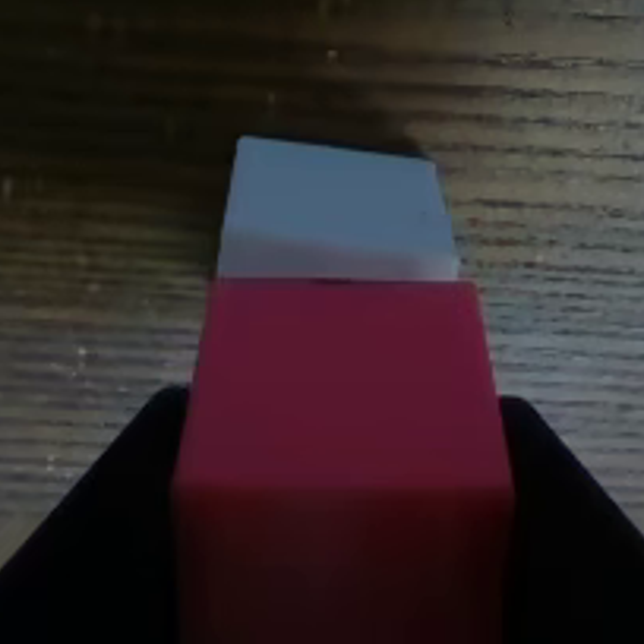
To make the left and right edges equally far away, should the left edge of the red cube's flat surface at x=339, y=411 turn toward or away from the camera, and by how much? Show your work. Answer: Normal (right, down, forward): (0.02, -0.80, -0.60)
Result: Turn it away from the camera by 3 degrees.
